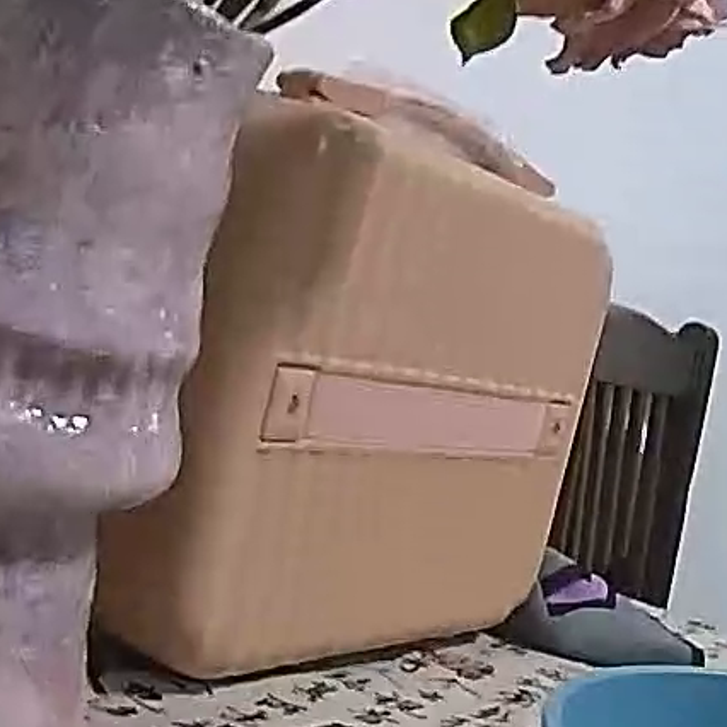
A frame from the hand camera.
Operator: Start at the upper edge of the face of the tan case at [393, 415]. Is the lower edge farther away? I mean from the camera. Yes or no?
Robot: yes
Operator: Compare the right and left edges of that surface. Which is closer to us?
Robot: the left edge
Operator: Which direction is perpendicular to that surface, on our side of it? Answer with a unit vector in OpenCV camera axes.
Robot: (0.79, 0.23, -0.57)
